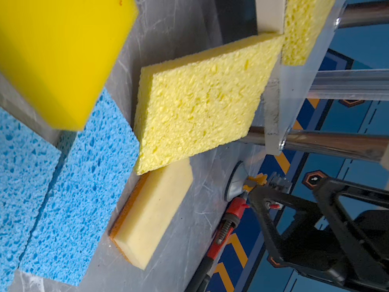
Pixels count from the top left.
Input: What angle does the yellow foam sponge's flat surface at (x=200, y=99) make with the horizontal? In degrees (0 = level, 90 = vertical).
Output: 23°
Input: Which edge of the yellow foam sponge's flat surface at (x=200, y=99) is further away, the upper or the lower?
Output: lower
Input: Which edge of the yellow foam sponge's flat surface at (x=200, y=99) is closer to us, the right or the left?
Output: left
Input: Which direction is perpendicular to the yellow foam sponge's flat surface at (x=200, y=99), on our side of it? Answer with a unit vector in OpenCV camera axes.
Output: x=0.70, y=0.44, z=-0.56
